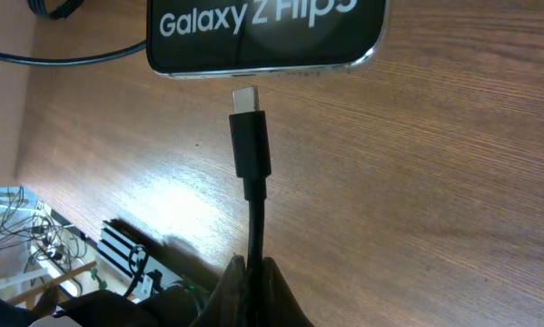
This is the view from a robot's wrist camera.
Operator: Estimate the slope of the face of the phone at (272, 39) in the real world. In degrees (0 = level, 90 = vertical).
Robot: 6°.
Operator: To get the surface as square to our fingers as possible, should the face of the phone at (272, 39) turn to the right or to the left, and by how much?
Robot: Turn it 26° to the right.
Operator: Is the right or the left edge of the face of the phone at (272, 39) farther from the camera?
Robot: The left edge.
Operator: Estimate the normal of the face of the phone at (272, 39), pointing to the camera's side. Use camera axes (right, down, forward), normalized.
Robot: x=-0.38, y=0.08, z=-0.92
